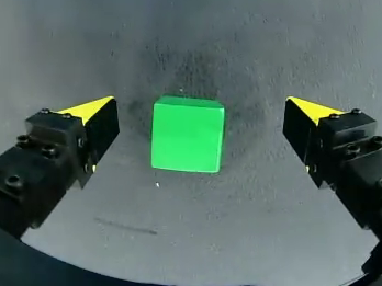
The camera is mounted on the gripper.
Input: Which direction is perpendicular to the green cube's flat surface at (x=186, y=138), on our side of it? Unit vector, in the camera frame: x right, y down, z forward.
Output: x=-0.02, y=0.29, z=-0.96
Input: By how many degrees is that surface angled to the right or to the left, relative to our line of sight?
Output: left by 3 degrees
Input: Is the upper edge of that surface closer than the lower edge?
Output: yep
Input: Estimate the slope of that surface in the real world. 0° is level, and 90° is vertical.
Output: 2 degrees
